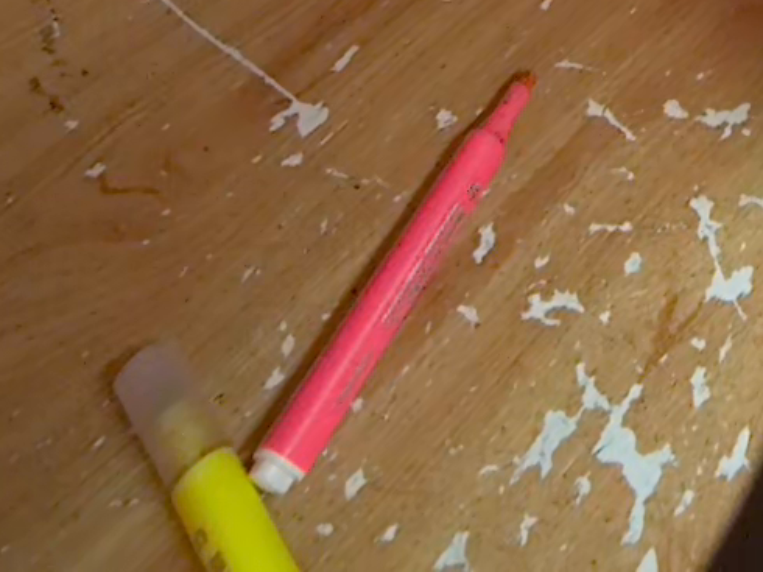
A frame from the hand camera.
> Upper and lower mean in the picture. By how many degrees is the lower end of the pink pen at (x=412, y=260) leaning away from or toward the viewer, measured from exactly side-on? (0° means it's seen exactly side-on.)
Toward by 14 deg.
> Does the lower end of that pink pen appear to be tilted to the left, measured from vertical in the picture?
Yes.
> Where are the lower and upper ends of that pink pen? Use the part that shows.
(x=265, y=492) and (x=530, y=74)
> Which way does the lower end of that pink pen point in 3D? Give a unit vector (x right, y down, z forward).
[-0.52, 0.83, -0.22]
